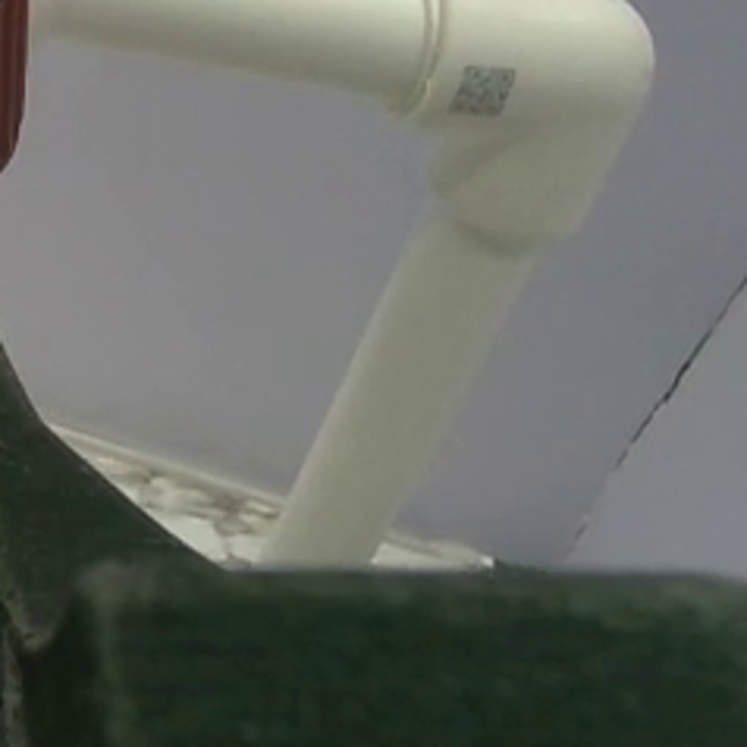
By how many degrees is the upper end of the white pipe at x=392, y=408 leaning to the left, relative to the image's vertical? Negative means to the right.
-26
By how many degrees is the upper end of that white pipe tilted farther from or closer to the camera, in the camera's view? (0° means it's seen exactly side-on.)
closer to the camera by 34 degrees
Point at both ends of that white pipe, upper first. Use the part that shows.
x=479, y=230 and x=304, y=585
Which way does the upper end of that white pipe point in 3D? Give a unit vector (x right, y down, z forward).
(0.36, -0.76, -0.54)
